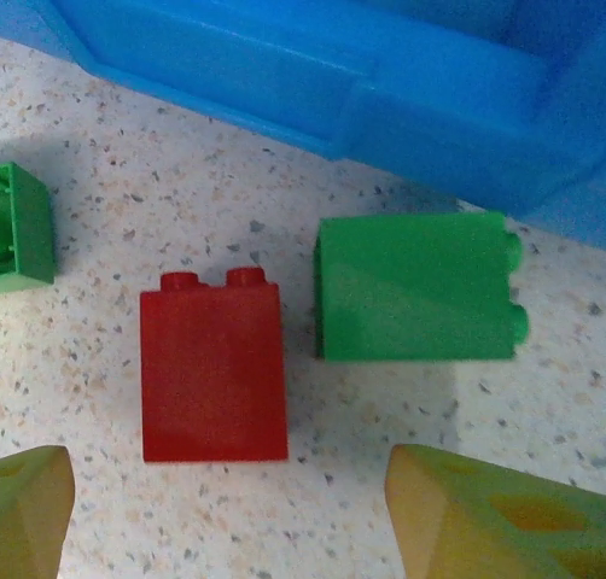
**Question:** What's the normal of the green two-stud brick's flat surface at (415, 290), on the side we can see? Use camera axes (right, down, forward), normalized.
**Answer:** [0.02, -0.13, -0.99]

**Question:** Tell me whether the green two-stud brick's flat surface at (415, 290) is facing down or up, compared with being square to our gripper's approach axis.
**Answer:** Up

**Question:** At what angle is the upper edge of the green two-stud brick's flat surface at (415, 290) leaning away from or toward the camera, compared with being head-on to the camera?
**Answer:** 7 degrees away

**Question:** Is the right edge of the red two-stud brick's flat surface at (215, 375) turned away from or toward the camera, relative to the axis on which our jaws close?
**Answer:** Toward

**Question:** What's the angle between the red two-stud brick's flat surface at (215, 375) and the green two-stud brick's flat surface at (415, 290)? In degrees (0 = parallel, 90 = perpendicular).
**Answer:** 1 degree

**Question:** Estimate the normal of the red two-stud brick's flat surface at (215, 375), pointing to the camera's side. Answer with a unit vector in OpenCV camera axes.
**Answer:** [0.01, -0.13, -0.99]

